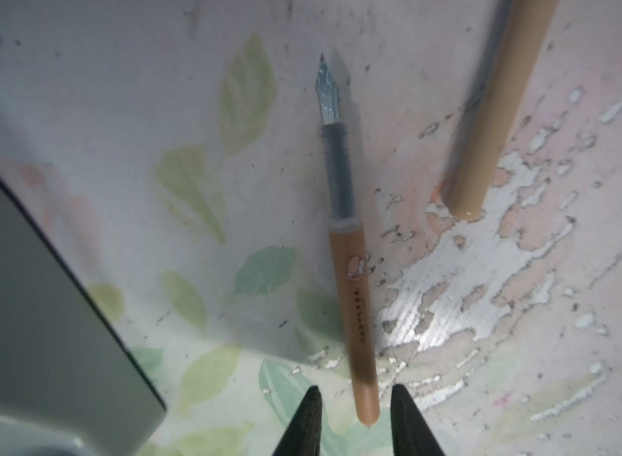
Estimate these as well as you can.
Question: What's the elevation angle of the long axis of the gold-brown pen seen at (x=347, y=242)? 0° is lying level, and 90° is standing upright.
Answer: 5 degrees

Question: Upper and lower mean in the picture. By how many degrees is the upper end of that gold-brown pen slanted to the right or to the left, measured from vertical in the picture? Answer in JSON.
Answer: {"direction": "left", "degrees": 7}

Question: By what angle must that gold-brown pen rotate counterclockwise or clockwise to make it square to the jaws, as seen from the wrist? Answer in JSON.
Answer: {"turn": "CW", "degrees": 7}

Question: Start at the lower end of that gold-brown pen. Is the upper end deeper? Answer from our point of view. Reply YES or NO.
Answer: NO

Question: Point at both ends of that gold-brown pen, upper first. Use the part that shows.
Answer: (x=323, y=55) and (x=369, y=425)

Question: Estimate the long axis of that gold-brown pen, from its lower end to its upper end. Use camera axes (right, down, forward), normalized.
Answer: x=-0.15, y=-0.98, z=-0.13

